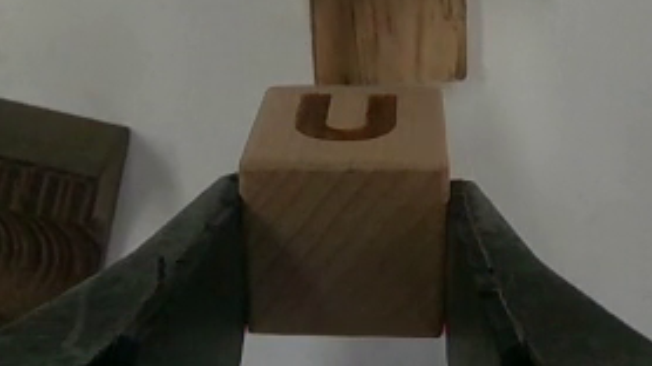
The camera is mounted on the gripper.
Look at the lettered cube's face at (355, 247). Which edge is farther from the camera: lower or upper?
lower
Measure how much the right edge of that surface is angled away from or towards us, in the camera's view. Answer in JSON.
{"direction": "towards", "degrees": 2}
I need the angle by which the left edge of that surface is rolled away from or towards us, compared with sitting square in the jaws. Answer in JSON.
{"direction": "none", "degrees": 0}
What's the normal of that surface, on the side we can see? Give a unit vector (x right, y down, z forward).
[-0.07, 0.47, -0.88]
